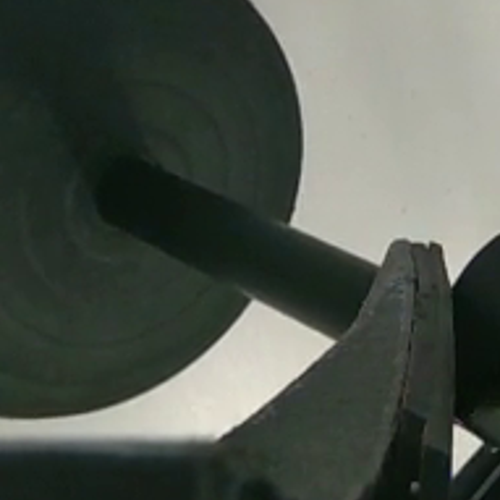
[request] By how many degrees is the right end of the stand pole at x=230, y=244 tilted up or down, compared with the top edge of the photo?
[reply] 25° down.
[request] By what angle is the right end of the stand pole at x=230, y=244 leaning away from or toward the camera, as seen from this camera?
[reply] 54° toward.
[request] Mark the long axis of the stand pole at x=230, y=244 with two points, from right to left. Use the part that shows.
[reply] x=362, y=305 and x=92, y=180
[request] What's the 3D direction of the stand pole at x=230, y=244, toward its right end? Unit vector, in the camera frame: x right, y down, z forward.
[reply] x=0.56, y=0.27, z=-0.78
